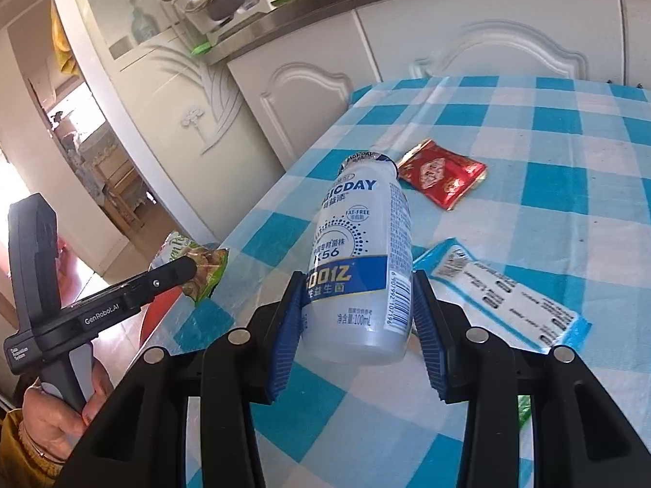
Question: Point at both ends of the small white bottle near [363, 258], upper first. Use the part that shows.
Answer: [370, 151] and [355, 364]

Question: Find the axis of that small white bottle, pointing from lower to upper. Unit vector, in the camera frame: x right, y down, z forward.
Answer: x=0.13, y=-0.84, z=0.52

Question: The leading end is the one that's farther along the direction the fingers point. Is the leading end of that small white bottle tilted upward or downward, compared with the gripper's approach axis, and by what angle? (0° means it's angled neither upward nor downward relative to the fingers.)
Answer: Up by 35°

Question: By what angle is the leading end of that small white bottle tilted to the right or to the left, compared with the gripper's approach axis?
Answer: Right by 4°

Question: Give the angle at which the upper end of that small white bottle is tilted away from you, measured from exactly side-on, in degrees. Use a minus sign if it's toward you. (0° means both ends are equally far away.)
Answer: 34

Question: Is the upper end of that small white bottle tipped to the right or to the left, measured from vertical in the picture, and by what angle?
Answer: Right by 4°

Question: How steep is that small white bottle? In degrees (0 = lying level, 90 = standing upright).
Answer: 7°

